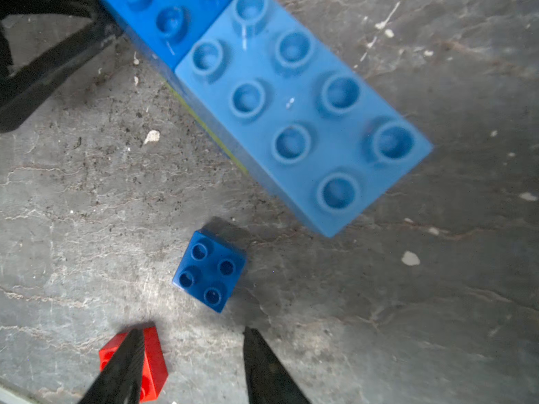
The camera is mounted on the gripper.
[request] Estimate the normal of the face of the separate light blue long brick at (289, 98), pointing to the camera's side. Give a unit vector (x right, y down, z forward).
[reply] (0.07, -0.07, -1.00)
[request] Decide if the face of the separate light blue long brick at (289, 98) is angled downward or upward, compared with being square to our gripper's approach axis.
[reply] upward
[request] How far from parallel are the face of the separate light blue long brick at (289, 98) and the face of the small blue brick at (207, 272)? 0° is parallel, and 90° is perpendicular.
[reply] 1 degree
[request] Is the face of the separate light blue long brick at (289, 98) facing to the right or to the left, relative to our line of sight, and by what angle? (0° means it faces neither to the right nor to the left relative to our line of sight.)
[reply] to the right by 7 degrees
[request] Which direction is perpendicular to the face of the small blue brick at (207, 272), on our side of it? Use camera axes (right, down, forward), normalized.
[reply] (0.09, -0.08, -0.99)
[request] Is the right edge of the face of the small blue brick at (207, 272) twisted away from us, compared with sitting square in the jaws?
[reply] no
